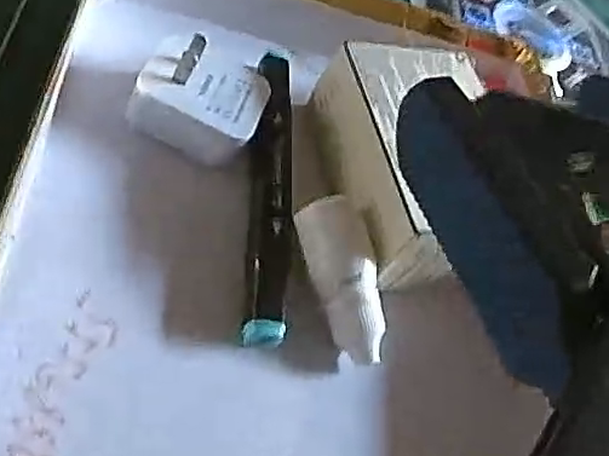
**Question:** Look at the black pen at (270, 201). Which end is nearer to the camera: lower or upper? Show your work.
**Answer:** Ends: upper (277, 53); lower (259, 346)
Axis, lower to upper (right, down, forward): (0.00, -0.84, 0.54)
Result: lower

